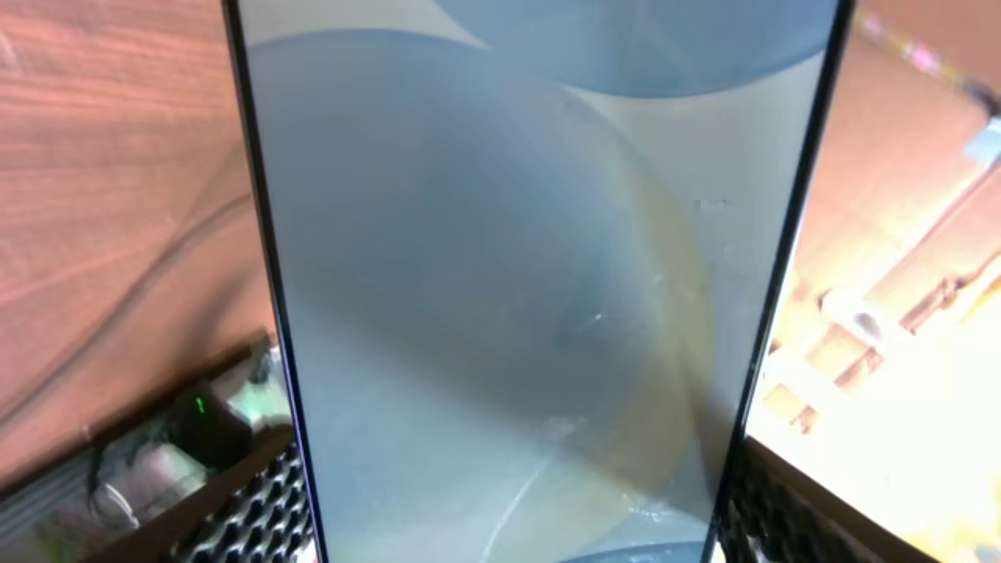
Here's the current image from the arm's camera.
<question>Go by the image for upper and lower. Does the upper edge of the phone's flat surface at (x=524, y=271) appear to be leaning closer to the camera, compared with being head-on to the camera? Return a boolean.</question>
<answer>true</answer>
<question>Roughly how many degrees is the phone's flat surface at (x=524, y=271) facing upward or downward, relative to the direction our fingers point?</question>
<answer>5° up</answer>
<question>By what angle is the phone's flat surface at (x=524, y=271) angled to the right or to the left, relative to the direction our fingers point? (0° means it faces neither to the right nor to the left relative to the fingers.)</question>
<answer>1° left</answer>
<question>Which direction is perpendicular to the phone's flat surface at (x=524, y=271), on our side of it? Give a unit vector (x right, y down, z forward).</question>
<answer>[-0.02, 0.36, -0.93]</answer>
